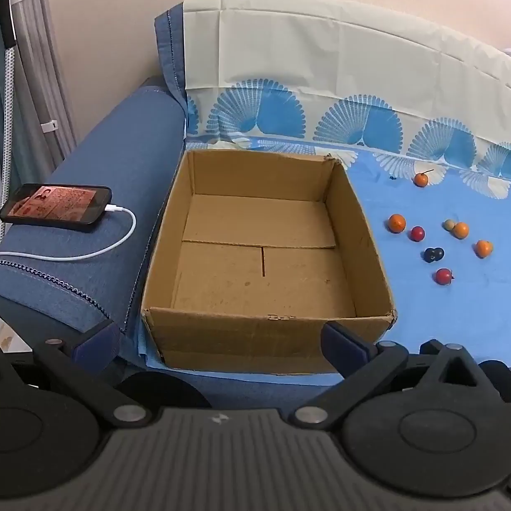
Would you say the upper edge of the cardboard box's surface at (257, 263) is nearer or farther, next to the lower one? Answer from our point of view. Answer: farther
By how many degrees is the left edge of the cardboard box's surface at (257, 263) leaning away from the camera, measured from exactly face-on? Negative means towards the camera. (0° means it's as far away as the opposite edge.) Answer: -6
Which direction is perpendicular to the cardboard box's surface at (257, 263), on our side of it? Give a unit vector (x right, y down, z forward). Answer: x=0.08, y=-0.67, z=-0.74
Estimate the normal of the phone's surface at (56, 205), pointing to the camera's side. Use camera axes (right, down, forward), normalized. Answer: x=0.16, y=-0.66, z=-0.73
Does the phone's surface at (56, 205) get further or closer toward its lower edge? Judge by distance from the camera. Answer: closer
